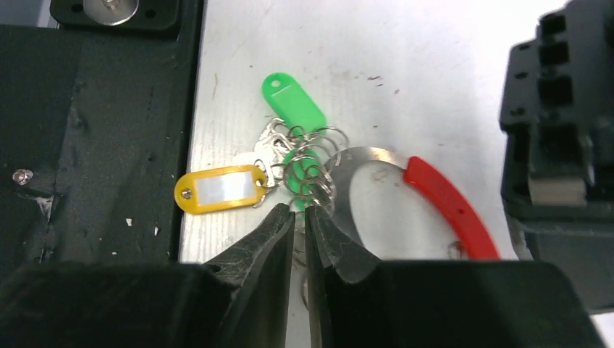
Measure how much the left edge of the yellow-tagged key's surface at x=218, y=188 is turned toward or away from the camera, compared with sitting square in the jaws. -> Toward by 8°
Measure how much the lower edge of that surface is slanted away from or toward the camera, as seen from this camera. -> Toward by 4°
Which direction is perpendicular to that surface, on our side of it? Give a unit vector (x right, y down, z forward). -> (0.15, -0.12, -0.98)
